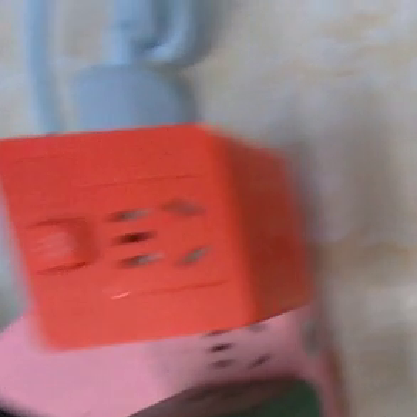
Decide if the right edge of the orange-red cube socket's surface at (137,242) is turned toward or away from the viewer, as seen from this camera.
Toward.

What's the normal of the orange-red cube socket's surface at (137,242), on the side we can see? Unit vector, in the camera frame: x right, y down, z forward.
x=-0.36, y=-0.02, z=-0.93

